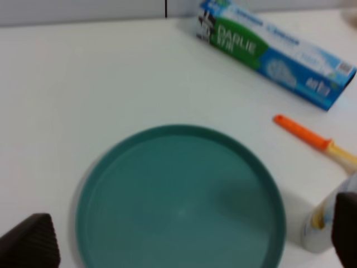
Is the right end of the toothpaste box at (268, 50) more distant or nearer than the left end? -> nearer
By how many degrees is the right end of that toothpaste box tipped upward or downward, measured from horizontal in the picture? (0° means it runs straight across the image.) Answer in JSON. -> {"direction": "down", "degrees": 28}
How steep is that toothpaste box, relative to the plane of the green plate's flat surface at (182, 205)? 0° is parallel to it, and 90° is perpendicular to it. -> 0 deg
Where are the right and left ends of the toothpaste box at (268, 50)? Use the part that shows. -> (343, 91) and (197, 11)
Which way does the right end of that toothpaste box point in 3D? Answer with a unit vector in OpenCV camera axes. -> [0.75, 0.55, -0.36]
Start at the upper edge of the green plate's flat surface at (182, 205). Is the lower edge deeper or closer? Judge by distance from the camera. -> closer
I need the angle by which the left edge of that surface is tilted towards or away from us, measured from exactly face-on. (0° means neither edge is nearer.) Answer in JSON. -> {"direction": "towards", "degrees": 3}
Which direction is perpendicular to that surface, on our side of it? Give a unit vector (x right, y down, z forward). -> [0.04, -0.58, -0.81]
